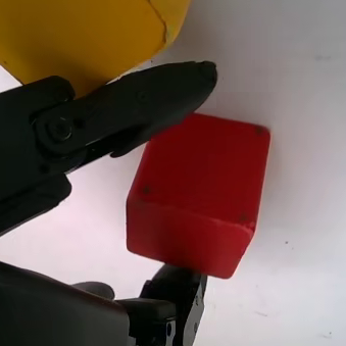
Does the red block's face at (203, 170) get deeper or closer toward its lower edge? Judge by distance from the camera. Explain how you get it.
Normal (right, down, forward): x=0.08, y=-0.54, z=-0.84
Result: Closer

